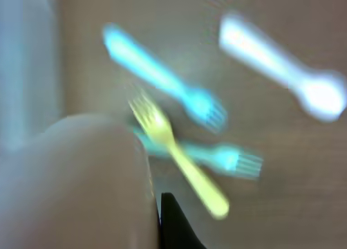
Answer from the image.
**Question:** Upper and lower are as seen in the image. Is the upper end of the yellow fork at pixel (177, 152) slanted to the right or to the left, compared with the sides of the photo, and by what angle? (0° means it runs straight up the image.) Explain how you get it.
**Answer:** Ends: upper (132, 95); lower (226, 215)
Result: 38 degrees to the left

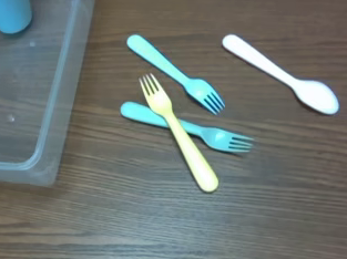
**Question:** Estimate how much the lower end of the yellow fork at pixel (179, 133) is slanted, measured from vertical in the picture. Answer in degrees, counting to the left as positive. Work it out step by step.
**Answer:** Ends: lower (213, 191); upper (144, 76)
Result: -31

